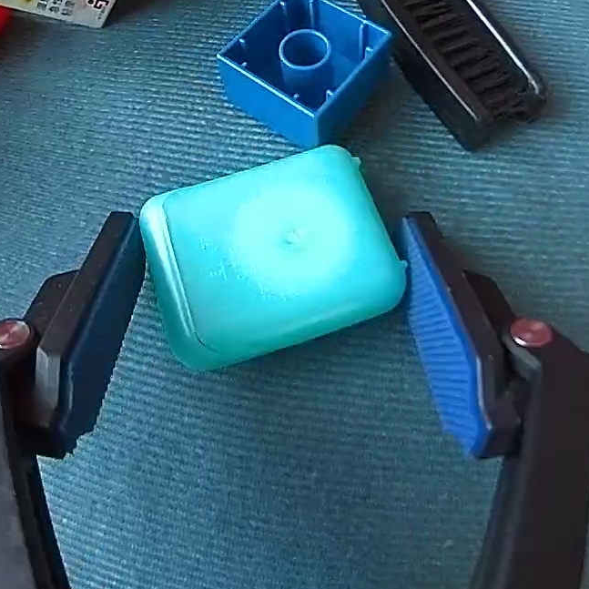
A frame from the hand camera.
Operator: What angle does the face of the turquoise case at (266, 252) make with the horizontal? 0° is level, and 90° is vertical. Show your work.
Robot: Normal (right, down, forward): [0.03, -0.21, -0.98]
Up: [-0.05, -0.27, -0.96]
Result: 6°
